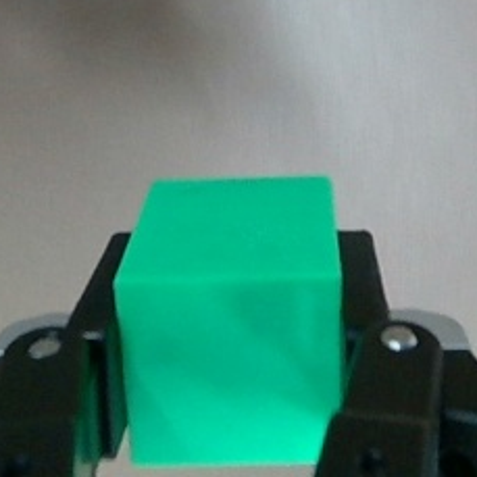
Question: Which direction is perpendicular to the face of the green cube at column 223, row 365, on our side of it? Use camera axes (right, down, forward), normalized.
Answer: x=-0.08, y=0.40, z=-0.91

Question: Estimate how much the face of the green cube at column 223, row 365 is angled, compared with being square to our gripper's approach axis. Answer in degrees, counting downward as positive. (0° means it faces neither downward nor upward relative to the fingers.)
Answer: -1

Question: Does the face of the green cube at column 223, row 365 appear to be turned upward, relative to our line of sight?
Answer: No.

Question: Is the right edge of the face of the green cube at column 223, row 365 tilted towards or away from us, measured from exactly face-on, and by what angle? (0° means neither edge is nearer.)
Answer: Towards us by 6 deg.

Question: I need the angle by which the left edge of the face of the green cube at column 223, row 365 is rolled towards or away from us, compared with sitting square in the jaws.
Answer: Away from us by 1 deg.

